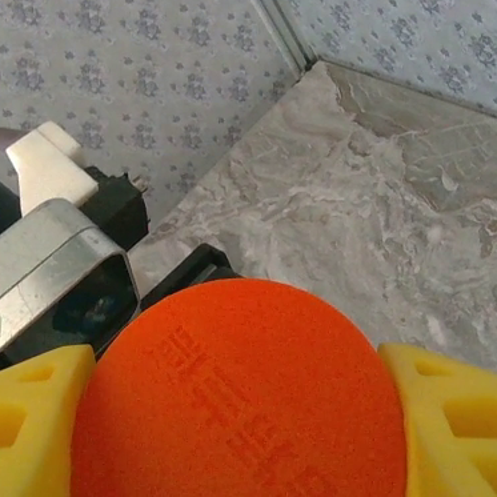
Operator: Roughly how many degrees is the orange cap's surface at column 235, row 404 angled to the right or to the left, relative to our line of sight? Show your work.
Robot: Normal (right, down, forward): (0.00, -0.43, -0.90)
Result: to the left by 1°
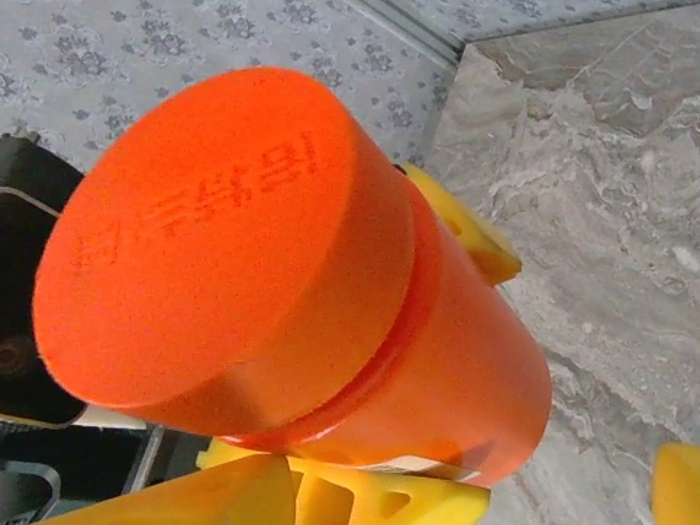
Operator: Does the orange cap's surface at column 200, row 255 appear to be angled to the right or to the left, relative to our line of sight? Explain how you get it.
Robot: Normal (right, down, forward): (-0.48, -0.39, -0.78)
Result: to the left
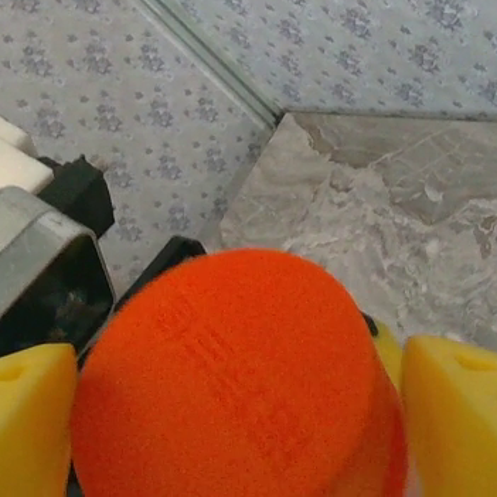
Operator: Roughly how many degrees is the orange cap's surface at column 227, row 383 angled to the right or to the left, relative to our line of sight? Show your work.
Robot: Normal (right, down, forward): (-0.20, -0.46, -0.86)
Result: to the left by 14°
